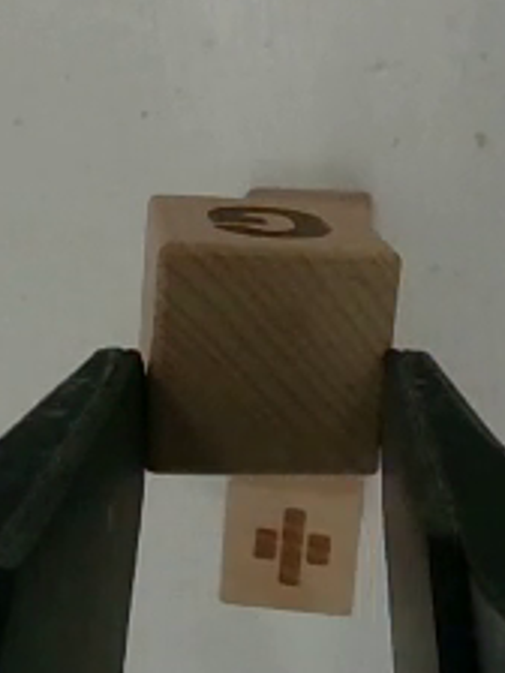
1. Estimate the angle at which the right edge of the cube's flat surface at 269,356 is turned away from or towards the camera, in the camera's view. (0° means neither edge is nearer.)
4° away from the camera
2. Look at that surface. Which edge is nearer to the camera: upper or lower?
The upper edge
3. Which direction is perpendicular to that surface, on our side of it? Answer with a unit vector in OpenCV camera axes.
[0.05, 0.34, -0.94]
